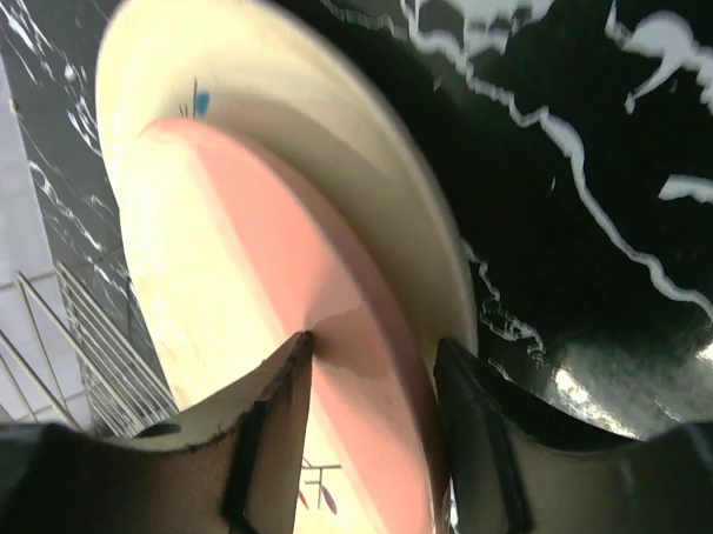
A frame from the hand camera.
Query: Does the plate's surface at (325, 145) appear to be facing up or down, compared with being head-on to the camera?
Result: Down.
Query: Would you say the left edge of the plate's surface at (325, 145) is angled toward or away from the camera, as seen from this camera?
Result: Away.
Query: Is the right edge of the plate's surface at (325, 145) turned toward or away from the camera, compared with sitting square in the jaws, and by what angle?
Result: Toward by 36°.
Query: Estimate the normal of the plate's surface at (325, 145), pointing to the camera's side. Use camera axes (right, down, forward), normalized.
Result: [-0.62, 0.43, -0.65]
